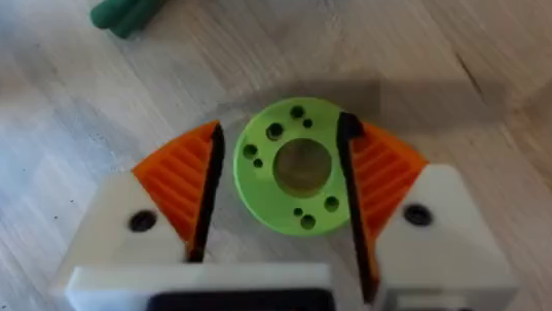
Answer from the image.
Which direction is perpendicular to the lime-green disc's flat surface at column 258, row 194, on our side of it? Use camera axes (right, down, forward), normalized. (-0.03, 0.07, -1.00)
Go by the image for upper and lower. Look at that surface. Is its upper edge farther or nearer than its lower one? nearer
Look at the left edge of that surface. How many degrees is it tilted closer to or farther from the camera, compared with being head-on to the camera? 4° farther
